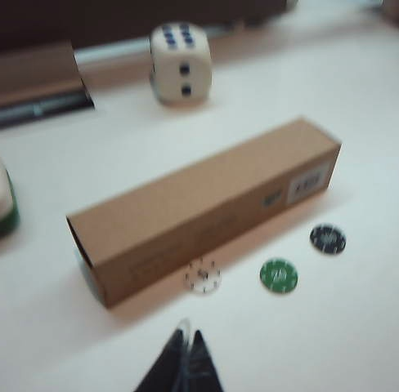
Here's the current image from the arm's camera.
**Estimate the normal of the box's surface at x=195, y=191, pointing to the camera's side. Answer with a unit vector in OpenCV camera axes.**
(-0.02, -0.66, -0.75)

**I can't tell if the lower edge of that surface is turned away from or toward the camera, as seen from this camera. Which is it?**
toward the camera

